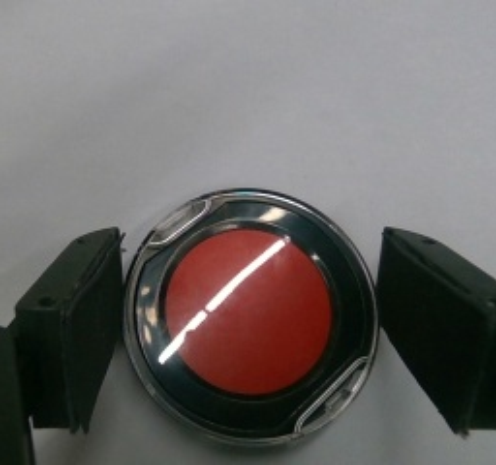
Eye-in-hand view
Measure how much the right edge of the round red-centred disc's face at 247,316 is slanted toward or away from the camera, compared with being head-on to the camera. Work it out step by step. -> Normal (right, down, forward): (0.11, -0.35, -0.93)
Result: away by 7°
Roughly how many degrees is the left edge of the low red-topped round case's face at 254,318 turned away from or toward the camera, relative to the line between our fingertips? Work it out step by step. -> Normal (right, down, forward): (0.12, -0.34, -0.93)
Line between the fingertips: (1.00, 0.00, 0.10)
Result: toward by 1°
